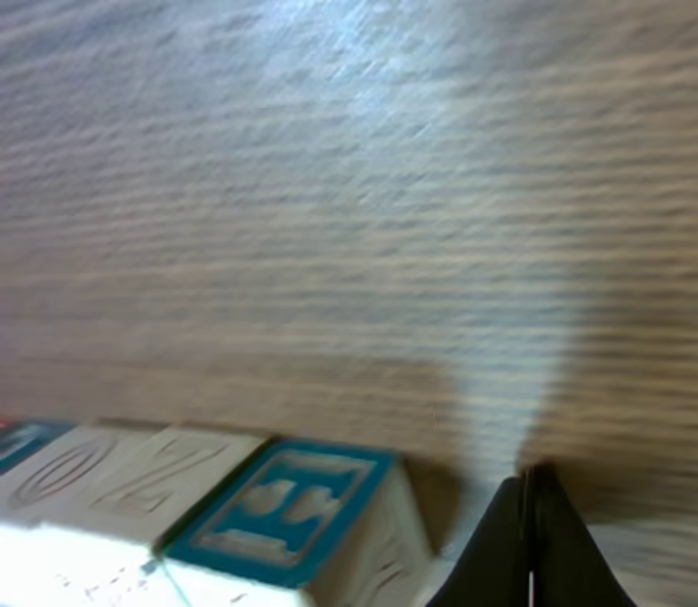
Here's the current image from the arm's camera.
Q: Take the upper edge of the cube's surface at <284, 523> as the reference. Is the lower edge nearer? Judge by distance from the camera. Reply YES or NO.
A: YES
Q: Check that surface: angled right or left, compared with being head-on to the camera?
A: left
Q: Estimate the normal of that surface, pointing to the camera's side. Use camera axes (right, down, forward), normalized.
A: x=-0.27, y=-0.88, z=-0.39
